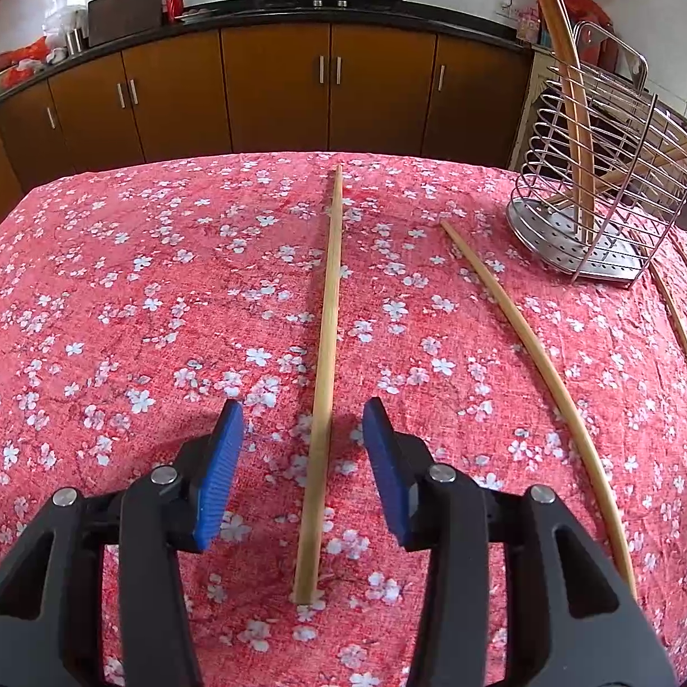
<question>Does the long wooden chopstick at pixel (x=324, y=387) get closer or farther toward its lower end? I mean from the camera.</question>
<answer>closer</answer>
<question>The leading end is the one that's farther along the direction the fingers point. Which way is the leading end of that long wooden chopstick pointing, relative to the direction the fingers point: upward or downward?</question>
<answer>upward</answer>
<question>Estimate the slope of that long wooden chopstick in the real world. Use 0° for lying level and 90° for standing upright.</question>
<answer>0°</answer>
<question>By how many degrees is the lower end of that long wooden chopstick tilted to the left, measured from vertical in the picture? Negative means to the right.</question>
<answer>5</answer>
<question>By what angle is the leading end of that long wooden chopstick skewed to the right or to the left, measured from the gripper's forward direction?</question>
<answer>7° to the right</answer>
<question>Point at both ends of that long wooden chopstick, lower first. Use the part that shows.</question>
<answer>(x=302, y=604) and (x=339, y=165)</answer>
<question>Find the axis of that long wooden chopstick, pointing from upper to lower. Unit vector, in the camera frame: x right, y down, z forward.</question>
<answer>(-0.03, 0.82, -0.57)</answer>
